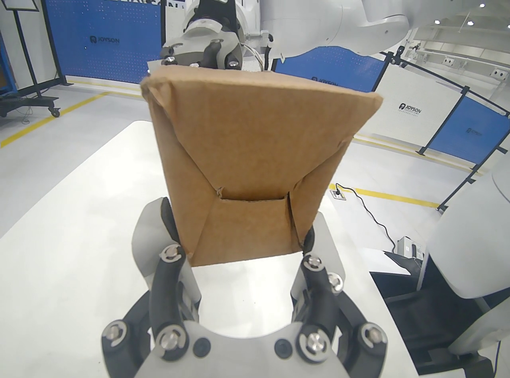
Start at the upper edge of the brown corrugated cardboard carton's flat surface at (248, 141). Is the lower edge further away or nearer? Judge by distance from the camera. further away
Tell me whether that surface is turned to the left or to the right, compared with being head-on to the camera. right
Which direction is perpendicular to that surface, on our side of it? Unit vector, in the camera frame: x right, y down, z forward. x=0.20, y=0.58, z=-0.79
